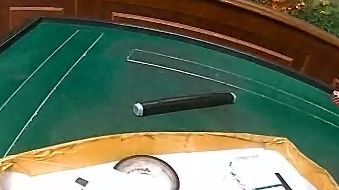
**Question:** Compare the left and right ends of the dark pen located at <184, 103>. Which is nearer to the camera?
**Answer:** the left end

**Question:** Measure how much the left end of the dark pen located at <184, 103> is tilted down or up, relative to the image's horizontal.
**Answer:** down by 8°

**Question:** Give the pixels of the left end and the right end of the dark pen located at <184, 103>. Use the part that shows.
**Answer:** <132, 112> and <236, 97>

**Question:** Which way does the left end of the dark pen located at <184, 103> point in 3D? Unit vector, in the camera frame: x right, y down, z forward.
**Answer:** x=-0.82, y=0.12, z=-0.56

